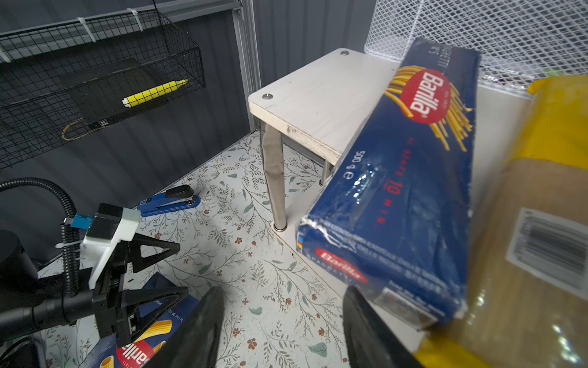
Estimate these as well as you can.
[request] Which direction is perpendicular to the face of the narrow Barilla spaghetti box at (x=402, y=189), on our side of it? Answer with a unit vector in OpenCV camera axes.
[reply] x=0.03, y=-0.60, z=-0.80
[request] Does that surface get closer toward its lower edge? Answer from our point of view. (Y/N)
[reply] Y
